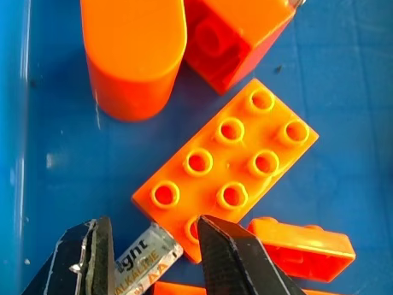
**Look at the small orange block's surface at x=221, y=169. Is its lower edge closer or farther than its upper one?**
Closer.

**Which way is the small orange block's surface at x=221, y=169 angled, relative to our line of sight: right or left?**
Right.

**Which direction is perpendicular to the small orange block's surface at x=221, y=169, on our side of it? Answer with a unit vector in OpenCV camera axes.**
(0.19, -0.27, -0.94)

